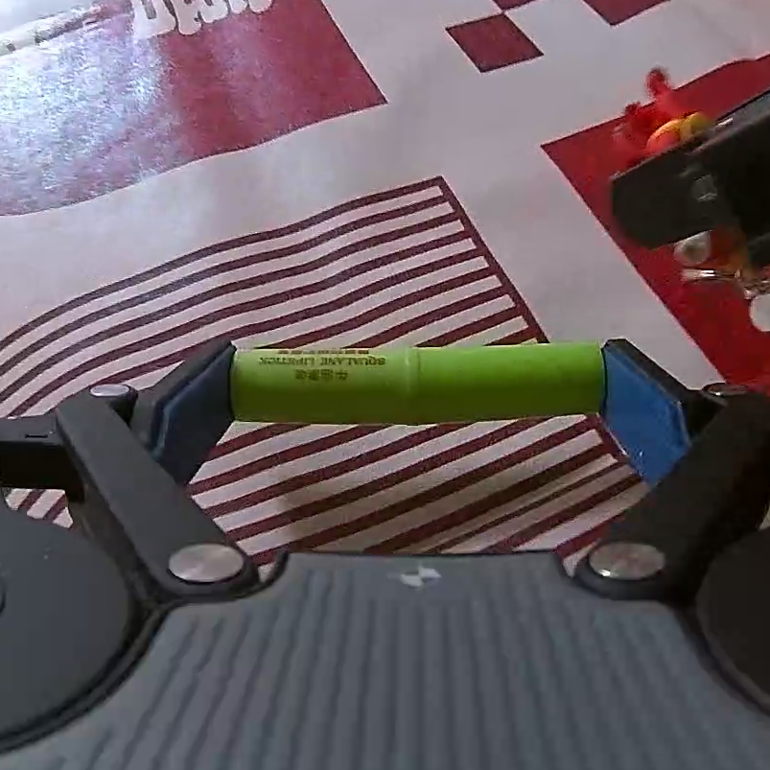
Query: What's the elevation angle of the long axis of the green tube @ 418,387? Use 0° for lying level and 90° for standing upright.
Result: 1°.
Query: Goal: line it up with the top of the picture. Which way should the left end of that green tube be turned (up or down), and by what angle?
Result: Turn it 2° up.
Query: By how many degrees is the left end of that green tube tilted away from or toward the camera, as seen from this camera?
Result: 0°.
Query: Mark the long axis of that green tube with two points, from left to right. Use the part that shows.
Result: 231,387 and 604,376
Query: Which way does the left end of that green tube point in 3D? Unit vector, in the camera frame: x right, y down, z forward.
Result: [-1.00, 0.02, 0.04]
